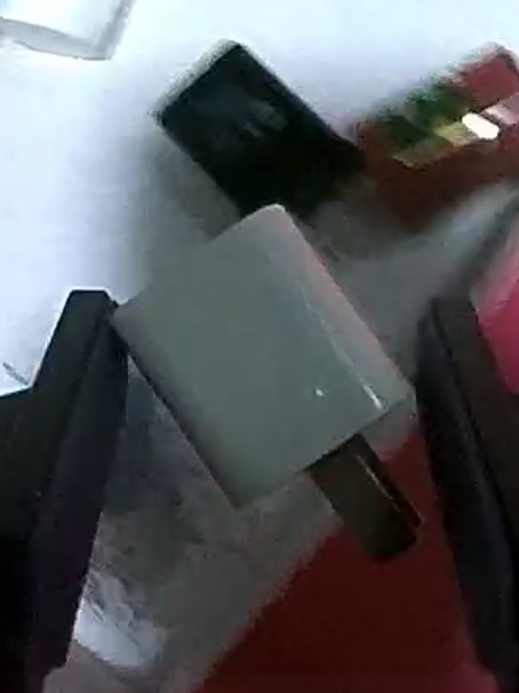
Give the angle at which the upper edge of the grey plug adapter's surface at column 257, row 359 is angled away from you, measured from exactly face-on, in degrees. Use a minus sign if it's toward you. 1
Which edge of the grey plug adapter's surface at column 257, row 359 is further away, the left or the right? The left edge
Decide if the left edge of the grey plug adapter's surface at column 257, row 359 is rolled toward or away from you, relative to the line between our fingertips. Away from me
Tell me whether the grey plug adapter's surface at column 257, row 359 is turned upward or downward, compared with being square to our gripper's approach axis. Upward
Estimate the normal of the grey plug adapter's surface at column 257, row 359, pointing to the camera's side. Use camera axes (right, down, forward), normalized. [-0.21, -0.03, -0.98]
